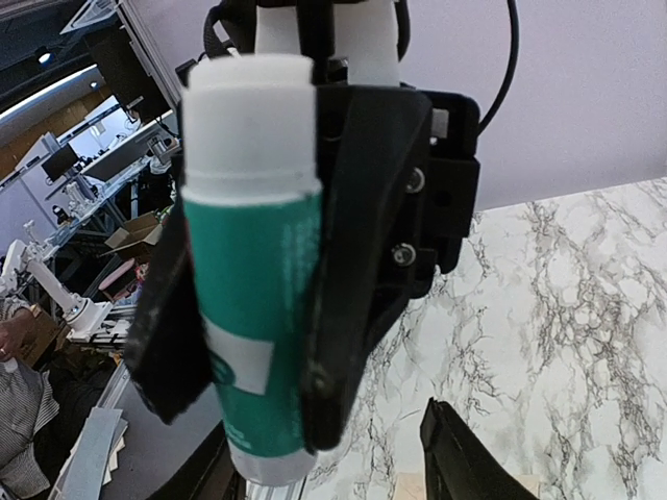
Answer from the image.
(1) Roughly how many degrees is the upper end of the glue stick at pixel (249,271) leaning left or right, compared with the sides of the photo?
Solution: Left by 3 degrees
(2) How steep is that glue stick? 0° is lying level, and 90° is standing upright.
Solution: 60 degrees
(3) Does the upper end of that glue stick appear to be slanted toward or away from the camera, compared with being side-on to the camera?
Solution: Toward
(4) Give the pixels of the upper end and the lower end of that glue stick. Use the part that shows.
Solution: (249,54) and (268,486)
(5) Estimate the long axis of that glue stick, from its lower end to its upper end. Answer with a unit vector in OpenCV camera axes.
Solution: (0.04, -0.94, -0.33)
